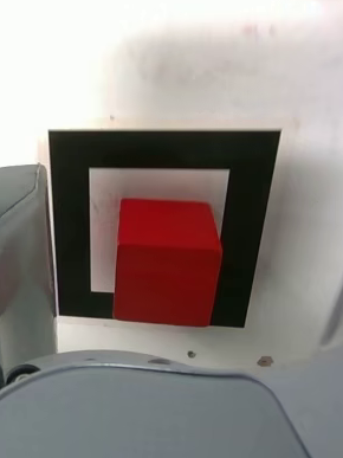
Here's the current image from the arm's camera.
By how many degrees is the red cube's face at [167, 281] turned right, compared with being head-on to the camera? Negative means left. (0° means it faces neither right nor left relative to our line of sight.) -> 3
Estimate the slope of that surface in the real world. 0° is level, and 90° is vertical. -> 2 degrees
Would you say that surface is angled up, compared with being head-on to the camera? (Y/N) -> N
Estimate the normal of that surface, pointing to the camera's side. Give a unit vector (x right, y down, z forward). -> x=0.06, y=0.47, z=-0.88
